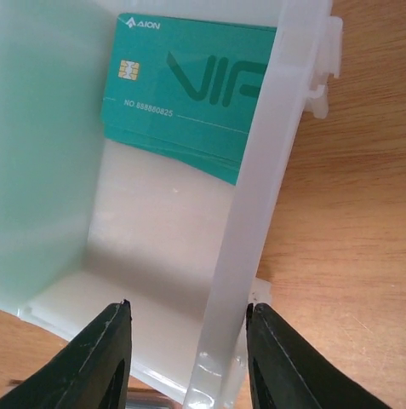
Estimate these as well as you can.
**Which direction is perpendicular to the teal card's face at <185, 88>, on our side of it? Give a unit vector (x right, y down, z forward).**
(-0.36, 0.15, -0.92)

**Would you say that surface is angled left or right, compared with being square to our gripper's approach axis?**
Left.

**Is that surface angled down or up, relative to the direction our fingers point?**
Up.

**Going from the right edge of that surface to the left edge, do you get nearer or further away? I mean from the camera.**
Further away.

